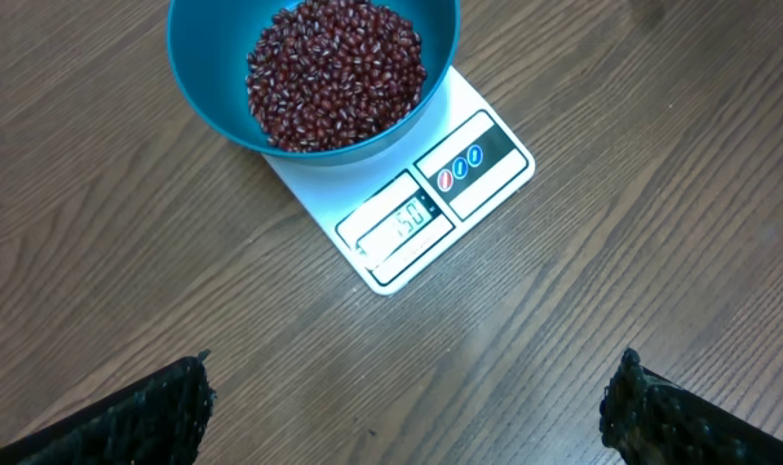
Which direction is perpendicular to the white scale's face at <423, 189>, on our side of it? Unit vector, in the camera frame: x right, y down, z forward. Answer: (-0.01, -0.12, -0.99)
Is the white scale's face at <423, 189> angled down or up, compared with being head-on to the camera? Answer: Up
